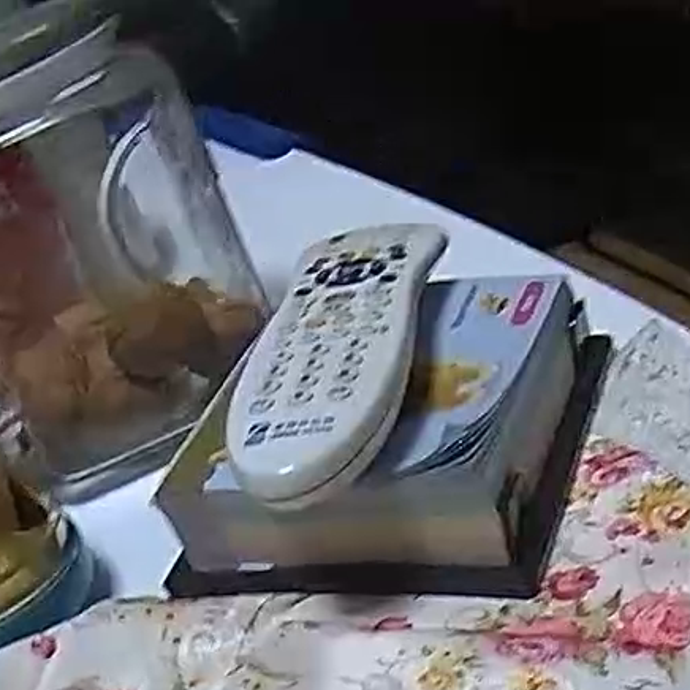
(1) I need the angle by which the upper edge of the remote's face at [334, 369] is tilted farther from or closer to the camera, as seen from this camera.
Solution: Farther from the camera by 62°.
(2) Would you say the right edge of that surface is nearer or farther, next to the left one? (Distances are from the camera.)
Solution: Nearer.
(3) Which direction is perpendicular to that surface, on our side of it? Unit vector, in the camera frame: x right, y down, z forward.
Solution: [-0.26, -0.86, -0.44]
